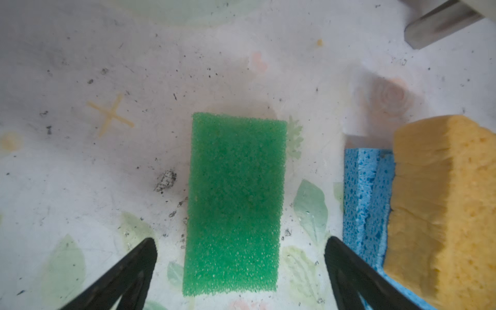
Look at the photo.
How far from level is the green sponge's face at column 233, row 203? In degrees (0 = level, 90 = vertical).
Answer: 3°
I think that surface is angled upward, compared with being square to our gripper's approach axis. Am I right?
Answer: yes
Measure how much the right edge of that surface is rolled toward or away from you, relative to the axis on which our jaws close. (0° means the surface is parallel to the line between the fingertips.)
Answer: 6° away from me
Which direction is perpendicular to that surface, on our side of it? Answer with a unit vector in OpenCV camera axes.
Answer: (0.15, 0.03, -0.99)
